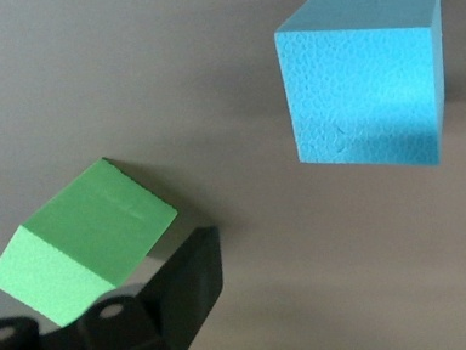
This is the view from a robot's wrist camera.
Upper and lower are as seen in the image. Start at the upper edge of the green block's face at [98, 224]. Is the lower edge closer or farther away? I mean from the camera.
closer
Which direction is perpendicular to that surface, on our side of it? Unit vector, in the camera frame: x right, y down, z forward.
(0.45, -0.49, -0.75)
